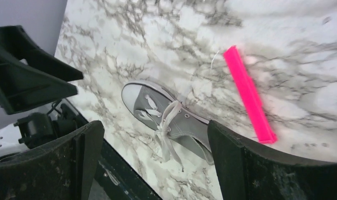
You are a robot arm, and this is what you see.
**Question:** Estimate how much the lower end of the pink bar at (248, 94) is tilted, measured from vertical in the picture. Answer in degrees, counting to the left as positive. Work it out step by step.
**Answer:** Ends: lower (269, 144); upper (228, 48)
Result: -23

